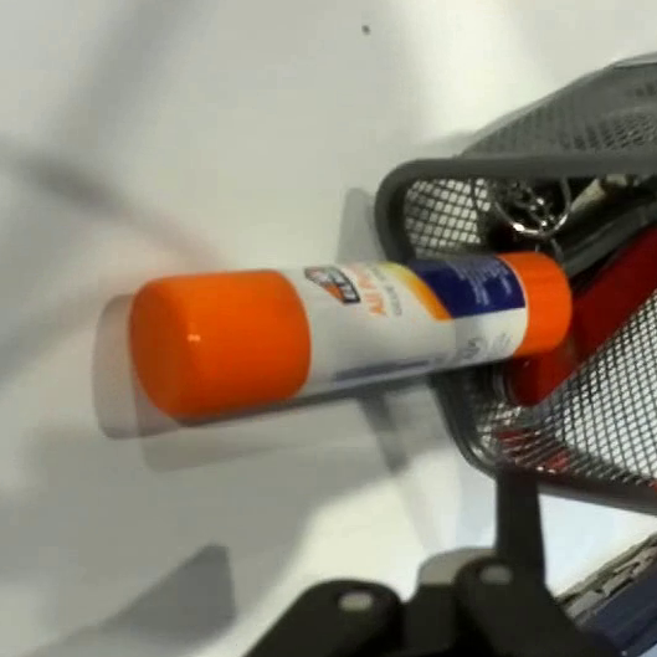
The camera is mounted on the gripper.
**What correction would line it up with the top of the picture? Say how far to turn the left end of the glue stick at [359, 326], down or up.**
turn it up by 7 deg

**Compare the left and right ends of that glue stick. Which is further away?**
the right end

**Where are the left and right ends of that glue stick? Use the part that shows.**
[131, 355] and [571, 298]

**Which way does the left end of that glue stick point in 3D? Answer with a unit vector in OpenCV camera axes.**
(-0.80, 0.11, -0.59)

